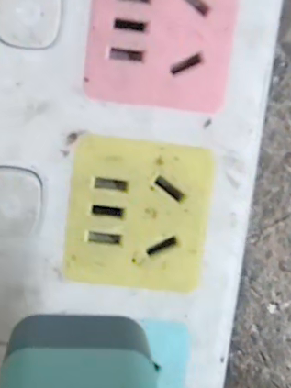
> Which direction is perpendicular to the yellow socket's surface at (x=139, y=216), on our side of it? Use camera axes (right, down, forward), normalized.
(0.15, 0.21, -0.96)
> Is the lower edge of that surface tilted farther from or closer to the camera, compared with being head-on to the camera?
Farther.
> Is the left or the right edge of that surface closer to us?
Left.
